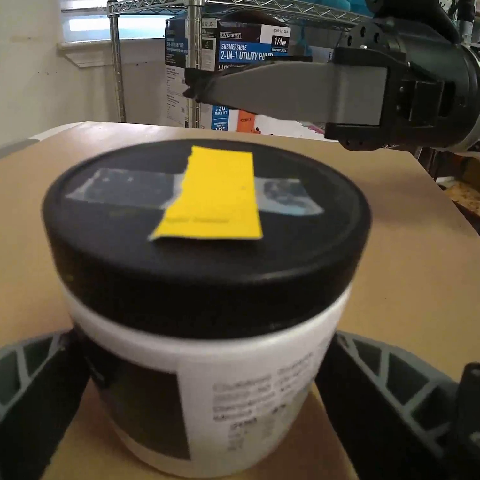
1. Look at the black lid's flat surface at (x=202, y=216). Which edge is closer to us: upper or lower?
lower
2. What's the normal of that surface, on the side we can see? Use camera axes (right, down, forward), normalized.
(0.11, -0.80, -0.59)
